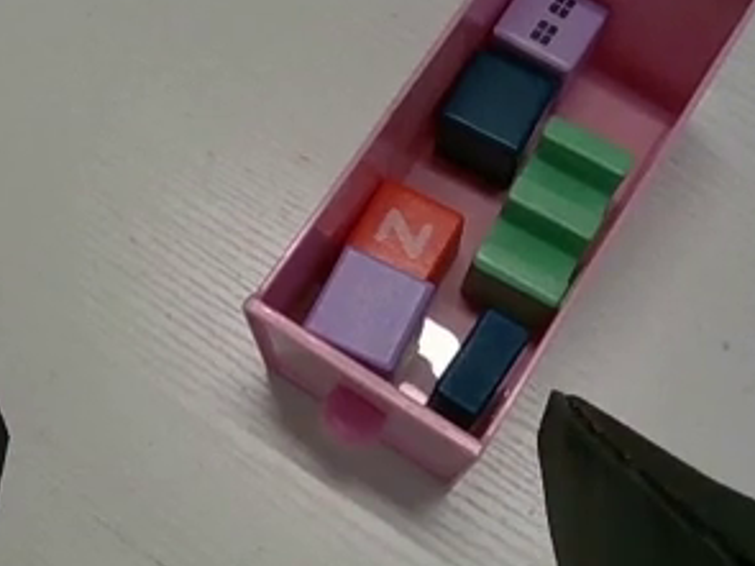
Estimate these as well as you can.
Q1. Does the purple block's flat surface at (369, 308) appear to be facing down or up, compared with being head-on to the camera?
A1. Up.

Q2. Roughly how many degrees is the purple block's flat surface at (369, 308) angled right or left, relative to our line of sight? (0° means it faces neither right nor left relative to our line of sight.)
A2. Right by 2 degrees.

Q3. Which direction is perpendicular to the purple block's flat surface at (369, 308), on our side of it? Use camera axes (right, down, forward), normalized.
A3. (0.05, -0.36, -0.93)

